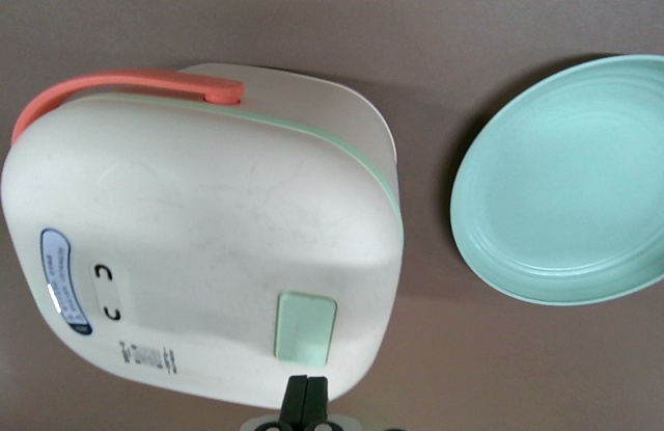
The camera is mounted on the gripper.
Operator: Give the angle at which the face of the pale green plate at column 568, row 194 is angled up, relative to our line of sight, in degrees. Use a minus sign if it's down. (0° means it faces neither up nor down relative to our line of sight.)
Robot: -26
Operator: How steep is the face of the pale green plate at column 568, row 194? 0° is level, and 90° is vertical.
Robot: 1°.
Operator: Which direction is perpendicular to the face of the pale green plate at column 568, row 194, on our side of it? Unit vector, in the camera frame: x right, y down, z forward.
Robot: (-0.13, 0.44, -0.89)
